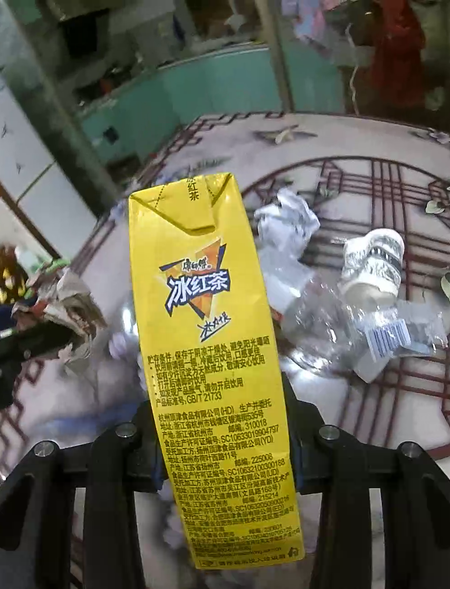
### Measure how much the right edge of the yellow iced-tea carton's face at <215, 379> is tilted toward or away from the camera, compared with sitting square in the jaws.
1° toward

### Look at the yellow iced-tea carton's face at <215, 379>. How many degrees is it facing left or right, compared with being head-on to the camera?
2° left

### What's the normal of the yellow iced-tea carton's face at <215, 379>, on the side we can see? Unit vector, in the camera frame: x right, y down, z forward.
(-0.01, -0.18, -0.98)

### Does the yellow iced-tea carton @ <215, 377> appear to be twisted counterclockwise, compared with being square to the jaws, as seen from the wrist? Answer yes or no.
yes

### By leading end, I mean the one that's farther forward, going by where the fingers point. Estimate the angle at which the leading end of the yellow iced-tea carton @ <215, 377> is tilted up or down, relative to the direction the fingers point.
67° up

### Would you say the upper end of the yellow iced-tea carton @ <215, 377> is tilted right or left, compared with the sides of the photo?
left

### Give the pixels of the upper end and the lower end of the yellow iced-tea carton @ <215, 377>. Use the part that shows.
<184, 177> and <252, 571>

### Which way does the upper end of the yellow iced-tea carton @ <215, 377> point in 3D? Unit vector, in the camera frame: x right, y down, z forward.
(-0.16, -0.97, 0.17)

